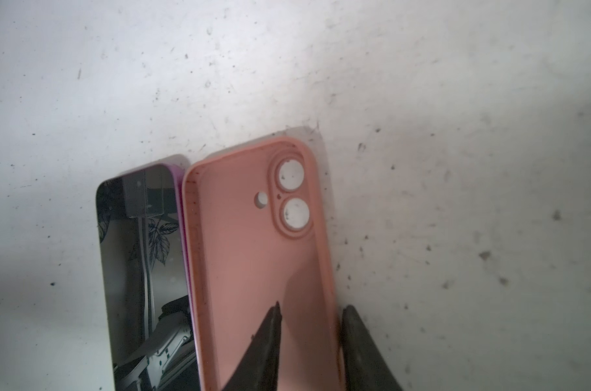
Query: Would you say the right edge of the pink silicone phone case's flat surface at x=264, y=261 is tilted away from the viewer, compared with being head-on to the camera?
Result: No.
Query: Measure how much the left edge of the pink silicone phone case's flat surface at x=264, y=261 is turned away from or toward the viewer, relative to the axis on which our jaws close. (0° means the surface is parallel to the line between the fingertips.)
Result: 18° away.
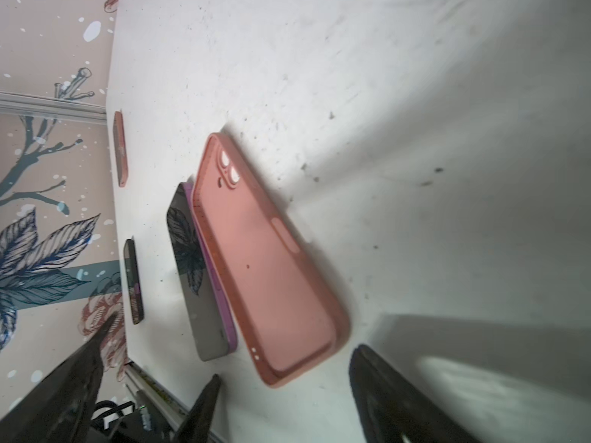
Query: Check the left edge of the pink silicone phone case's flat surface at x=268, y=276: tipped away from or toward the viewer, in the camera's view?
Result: Away.
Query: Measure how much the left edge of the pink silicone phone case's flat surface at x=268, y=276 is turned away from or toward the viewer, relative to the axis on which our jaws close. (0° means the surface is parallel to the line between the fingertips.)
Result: 60° away.
